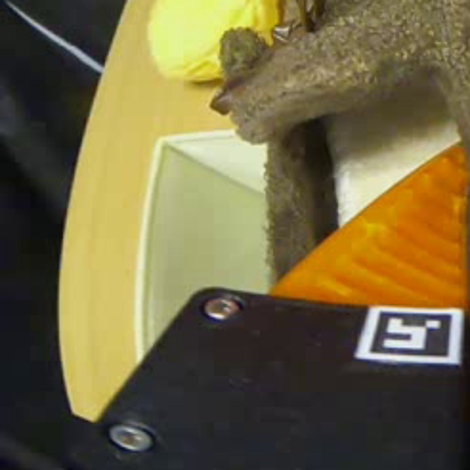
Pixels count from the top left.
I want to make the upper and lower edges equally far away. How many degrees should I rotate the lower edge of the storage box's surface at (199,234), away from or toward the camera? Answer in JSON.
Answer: {"turn": "away", "degrees": 1}
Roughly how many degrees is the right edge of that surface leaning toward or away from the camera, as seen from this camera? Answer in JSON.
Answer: {"direction": "away", "degrees": 39}
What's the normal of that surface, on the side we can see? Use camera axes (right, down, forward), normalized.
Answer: x=0.67, y=-0.02, z=-0.74
